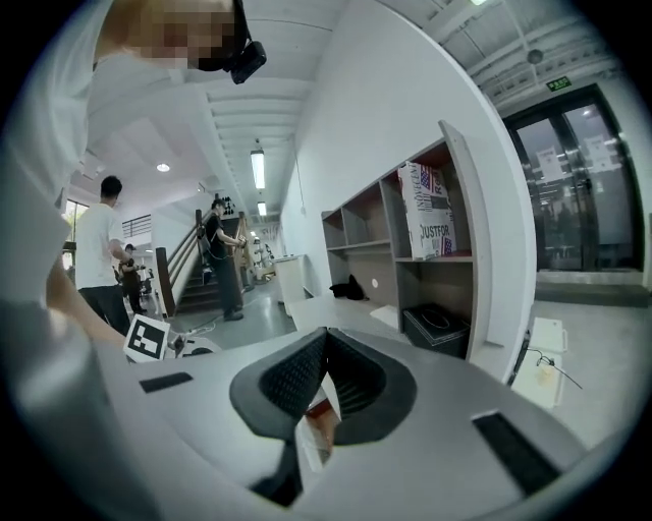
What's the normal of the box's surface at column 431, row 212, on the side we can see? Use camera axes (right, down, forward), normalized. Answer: x=0.29, y=0.03, z=-0.96
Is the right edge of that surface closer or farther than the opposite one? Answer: farther
